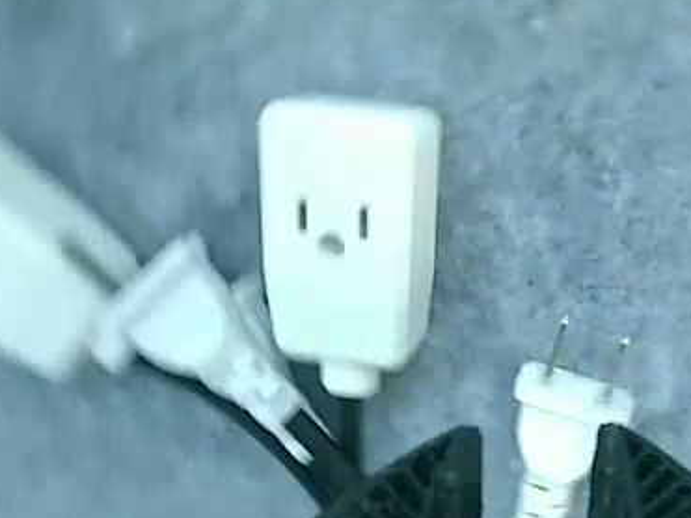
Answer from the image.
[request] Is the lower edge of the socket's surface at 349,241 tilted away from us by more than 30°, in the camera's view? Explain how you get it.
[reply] Normal (right, down, forward): [-0.35, 0.25, -0.90]
Result: nope
